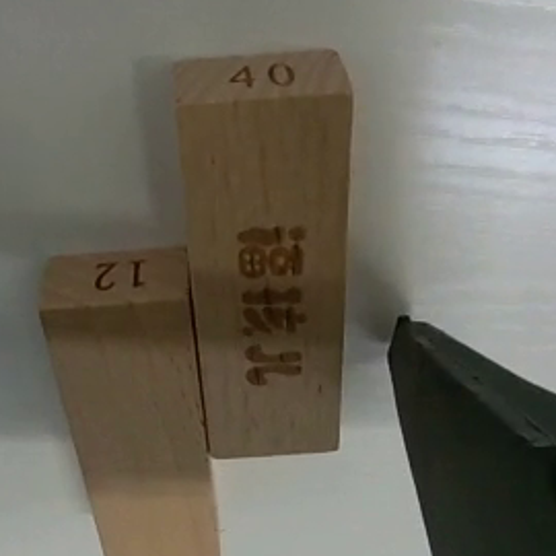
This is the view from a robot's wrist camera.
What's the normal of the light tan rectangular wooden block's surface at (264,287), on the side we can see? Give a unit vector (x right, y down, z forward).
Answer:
x=0.08, y=0.61, z=-0.79
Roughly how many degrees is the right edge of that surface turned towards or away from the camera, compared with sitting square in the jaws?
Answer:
0°.
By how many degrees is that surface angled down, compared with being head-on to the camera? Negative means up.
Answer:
39
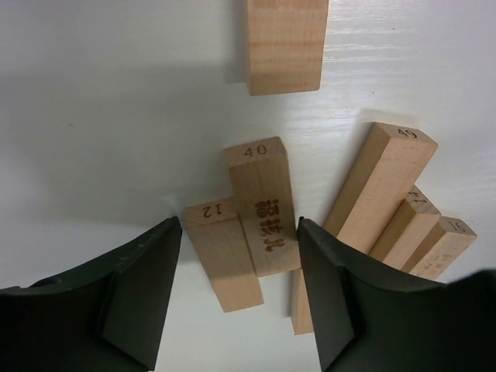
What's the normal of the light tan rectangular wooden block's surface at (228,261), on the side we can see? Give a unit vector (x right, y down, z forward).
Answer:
x=0.13, y=0.58, z=-0.80
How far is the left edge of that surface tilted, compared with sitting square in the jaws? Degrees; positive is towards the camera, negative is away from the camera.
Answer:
8
